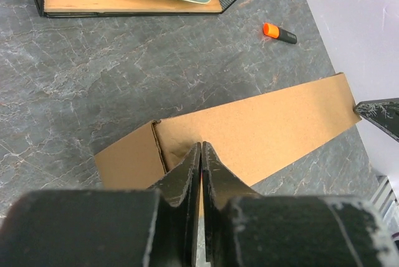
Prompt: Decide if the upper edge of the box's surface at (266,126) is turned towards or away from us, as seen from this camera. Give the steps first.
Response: Normal (right, down, forward): x=0.53, y=-0.20, z=-0.83
Result: away from us

